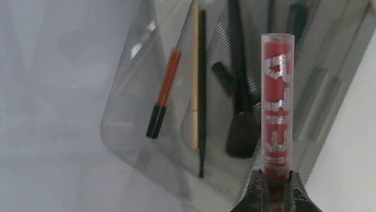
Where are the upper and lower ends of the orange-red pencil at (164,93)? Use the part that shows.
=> (177,48) and (151,138)
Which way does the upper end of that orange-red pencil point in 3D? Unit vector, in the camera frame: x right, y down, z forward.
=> [0.29, -0.95, -0.10]
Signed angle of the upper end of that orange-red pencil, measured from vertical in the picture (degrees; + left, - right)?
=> -16
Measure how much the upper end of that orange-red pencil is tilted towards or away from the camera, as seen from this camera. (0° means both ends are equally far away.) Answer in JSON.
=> {"direction": "towards", "degrees": 5}
